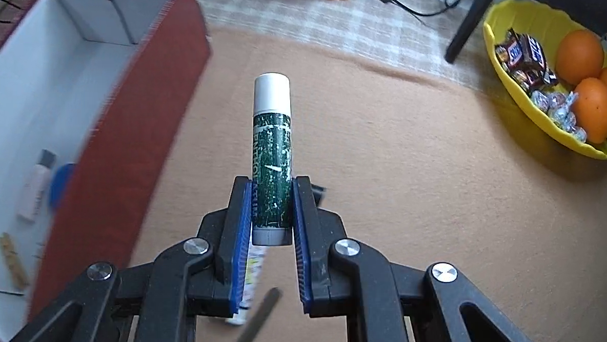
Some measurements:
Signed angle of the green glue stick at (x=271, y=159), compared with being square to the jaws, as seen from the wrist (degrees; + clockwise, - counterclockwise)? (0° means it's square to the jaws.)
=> 0
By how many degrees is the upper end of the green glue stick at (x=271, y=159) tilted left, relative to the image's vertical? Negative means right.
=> 0
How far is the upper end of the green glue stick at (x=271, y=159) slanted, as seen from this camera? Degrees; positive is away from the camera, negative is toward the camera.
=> 16
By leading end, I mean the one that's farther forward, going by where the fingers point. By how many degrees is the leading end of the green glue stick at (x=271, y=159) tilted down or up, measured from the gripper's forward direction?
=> Up by 50 degrees
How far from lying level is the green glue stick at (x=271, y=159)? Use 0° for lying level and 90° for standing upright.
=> 7 degrees
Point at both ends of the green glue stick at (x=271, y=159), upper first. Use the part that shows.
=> (x=271, y=73) and (x=271, y=245)
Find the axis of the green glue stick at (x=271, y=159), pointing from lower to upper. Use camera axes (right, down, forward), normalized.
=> (-0.03, -0.97, 0.22)
